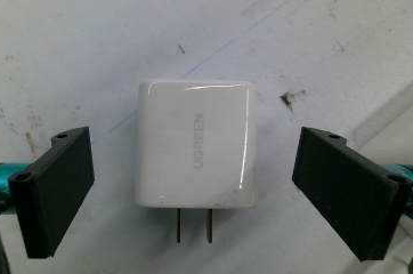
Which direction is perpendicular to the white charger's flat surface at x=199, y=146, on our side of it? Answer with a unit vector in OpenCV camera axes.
(0.13, -0.08, -0.99)
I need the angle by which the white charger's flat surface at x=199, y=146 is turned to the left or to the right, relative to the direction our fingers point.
left by 1 degree
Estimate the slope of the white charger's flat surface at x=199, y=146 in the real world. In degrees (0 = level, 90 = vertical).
3 degrees
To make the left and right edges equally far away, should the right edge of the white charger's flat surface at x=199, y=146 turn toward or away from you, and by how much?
turn it toward me by 6 degrees
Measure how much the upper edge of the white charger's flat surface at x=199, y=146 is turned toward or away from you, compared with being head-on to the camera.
away by 2 degrees
